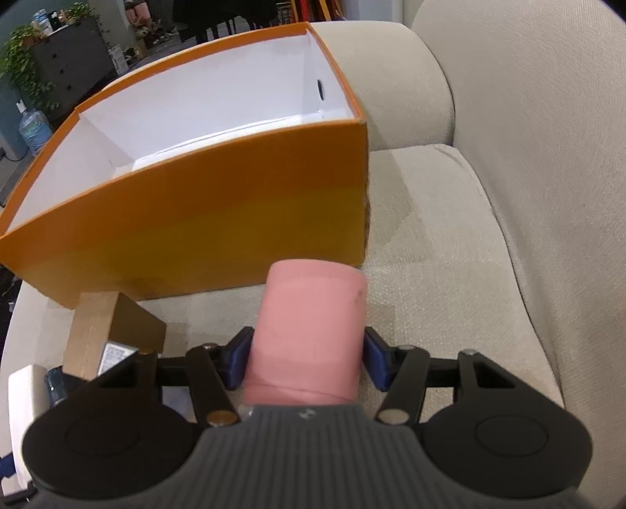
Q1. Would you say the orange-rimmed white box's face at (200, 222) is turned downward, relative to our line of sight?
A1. yes

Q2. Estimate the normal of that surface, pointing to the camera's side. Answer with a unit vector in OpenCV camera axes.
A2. (0.11, 0.82, -0.56)

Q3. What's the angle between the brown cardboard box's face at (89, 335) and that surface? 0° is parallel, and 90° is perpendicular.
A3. 88°

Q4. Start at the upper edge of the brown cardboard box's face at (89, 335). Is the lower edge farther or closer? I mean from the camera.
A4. closer

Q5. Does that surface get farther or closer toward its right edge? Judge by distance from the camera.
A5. closer

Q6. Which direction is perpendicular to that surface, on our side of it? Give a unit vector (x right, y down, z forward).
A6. (-0.15, -0.51, -0.85)

